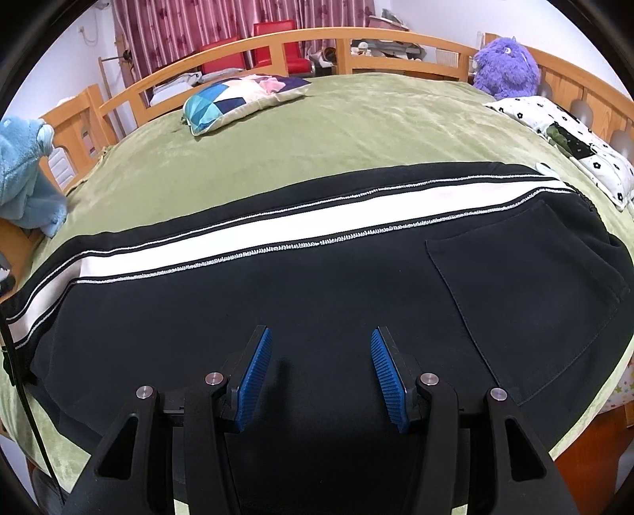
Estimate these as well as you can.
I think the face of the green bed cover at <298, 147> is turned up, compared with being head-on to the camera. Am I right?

yes

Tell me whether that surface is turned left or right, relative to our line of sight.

left

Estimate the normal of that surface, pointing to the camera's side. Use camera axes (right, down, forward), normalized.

[-0.10, -0.64, -0.77]

